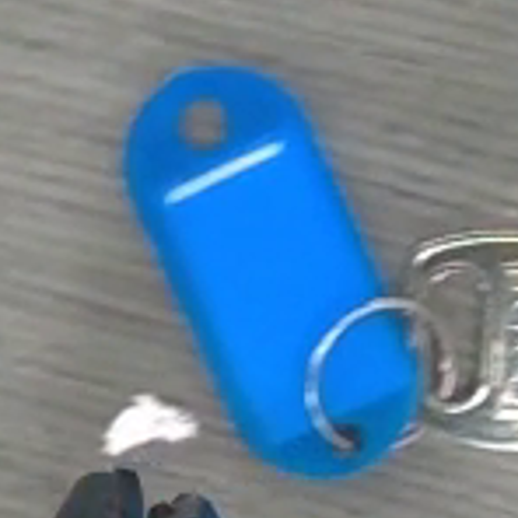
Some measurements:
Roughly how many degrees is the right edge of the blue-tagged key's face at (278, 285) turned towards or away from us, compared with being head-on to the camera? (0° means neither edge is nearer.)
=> 3 degrees away from us
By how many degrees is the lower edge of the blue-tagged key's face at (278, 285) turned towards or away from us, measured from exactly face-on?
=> 0 degrees
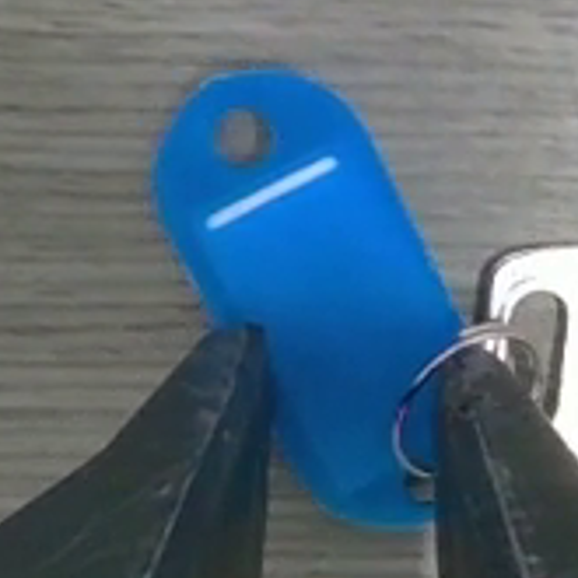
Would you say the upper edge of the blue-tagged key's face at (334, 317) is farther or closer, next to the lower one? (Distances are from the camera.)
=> closer
